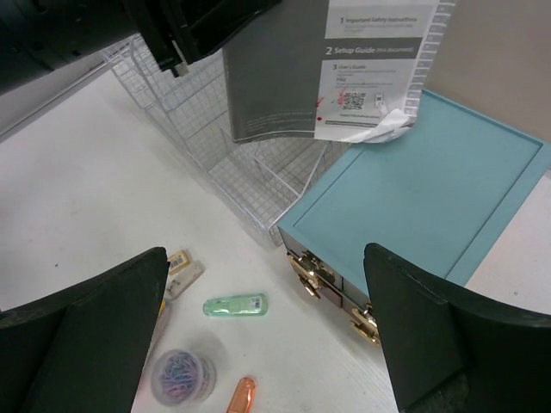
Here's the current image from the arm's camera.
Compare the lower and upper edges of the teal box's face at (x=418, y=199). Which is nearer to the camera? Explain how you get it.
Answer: Normal (right, down, forward): (-0.18, -0.47, -0.87)
Result: the lower edge
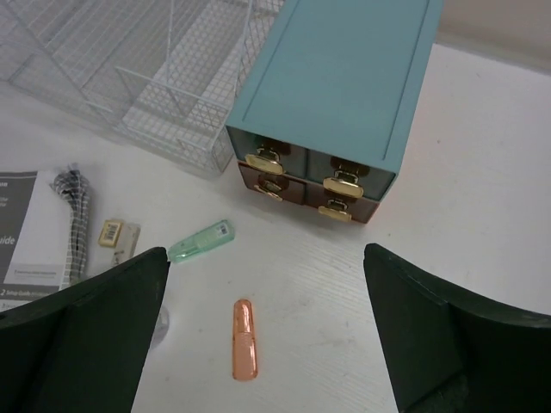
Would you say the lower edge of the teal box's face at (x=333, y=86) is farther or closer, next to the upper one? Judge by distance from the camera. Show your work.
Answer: Normal (right, down, forward): (-0.07, -0.36, -0.93)
Result: closer
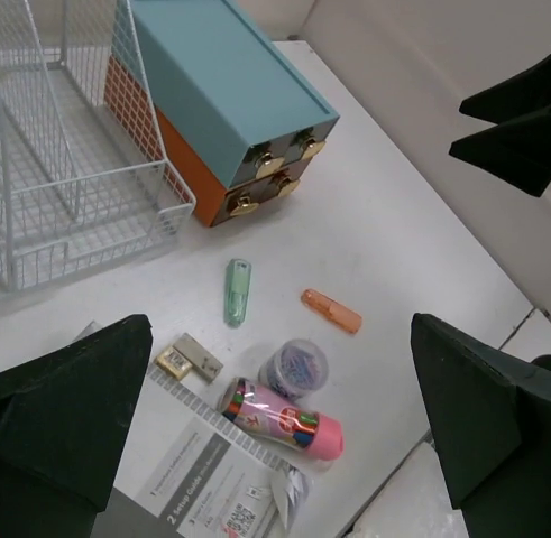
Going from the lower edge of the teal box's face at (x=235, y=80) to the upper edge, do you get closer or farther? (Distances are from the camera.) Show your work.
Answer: Normal (right, down, forward): (0.41, -0.51, -0.75)
Result: farther
